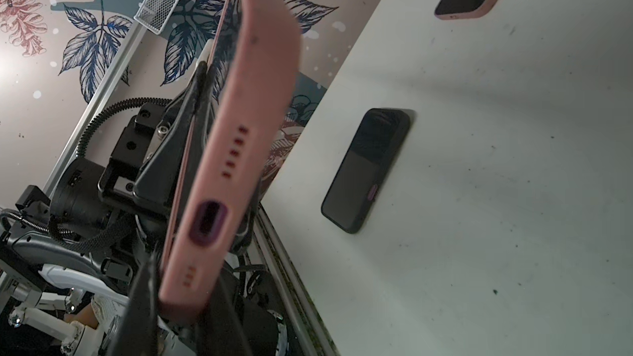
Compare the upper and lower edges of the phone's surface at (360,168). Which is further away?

the upper edge

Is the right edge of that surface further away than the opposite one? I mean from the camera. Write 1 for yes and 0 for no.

0

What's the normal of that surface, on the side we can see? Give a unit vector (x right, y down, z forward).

[-0.75, -0.41, -0.52]

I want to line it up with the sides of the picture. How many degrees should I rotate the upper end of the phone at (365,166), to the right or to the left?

turn it 26° to the left

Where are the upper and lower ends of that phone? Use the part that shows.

(394,107) and (336,225)

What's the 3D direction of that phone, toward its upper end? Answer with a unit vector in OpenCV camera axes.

[0.48, -0.88, 0.01]

